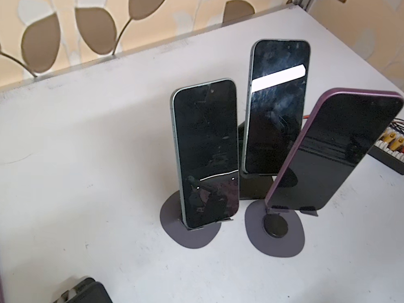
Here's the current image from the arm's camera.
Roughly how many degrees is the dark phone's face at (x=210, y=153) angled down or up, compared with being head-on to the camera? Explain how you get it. Normal (right, down, forward): (0.47, 0.23, -0.85)
Result: 16 degrees down
